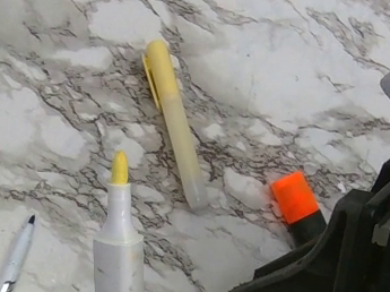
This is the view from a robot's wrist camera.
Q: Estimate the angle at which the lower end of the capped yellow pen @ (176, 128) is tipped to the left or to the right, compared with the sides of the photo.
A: to the right by 16°
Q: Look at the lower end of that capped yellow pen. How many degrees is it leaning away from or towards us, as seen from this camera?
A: towards us by 19°
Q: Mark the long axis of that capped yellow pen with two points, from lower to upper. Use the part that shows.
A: (199, 207) and (151, 41)
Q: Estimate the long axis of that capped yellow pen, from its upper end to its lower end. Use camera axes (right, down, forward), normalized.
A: x=0.28, y=0.92, z=-0.28
